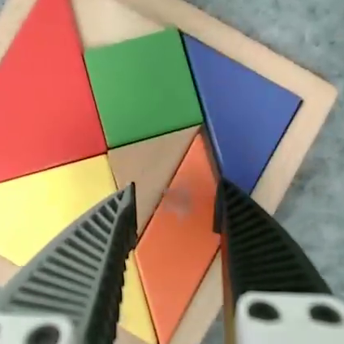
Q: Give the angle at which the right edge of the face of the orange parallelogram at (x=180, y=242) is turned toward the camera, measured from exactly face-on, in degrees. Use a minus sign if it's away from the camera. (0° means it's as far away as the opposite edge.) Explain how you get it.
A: Normal (right, down, forward): (-0.05, -0.01, -1.00)
Result: 1
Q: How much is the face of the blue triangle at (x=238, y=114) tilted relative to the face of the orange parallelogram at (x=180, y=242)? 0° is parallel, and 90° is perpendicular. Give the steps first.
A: Normal (right, down, forward): (-0.03, -0.01, -1.00)
Other normal: (-0.05, -0.01, -1.00)
Result: 1°
